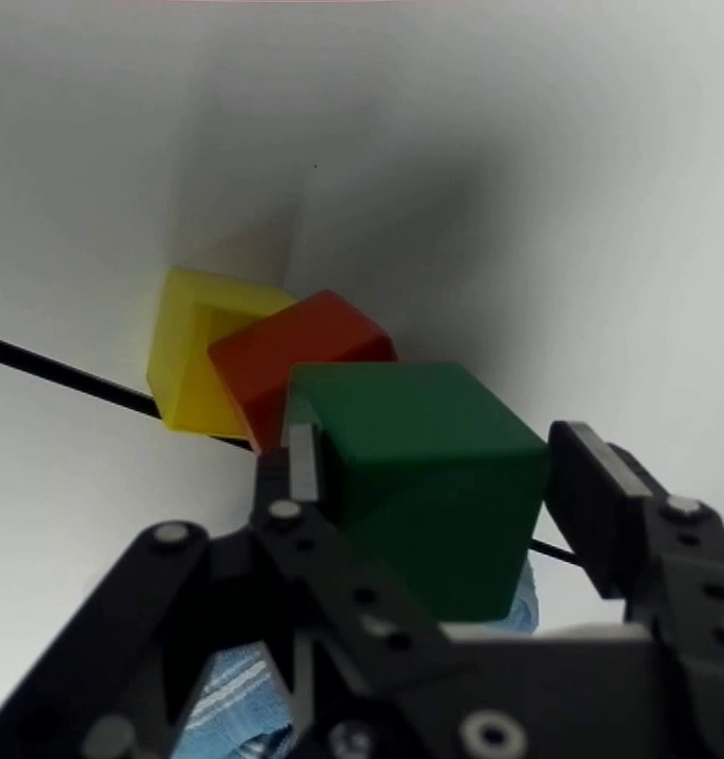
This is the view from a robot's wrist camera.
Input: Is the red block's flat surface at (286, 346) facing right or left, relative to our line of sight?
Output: left
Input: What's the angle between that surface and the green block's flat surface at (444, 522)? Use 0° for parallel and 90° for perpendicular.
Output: 85°
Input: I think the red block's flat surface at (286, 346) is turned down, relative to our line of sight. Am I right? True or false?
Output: false
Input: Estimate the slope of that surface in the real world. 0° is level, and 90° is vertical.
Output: 88°
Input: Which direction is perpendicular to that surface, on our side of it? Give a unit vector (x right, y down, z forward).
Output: [-0.32, -0.78, -0.54]
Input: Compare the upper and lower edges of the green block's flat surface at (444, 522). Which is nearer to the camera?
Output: the upper edge
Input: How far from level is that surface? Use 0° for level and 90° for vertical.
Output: 9°
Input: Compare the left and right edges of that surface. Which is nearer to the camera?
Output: the left edge
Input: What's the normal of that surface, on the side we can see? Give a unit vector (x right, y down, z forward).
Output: [0.24, 0.41, -0.88]
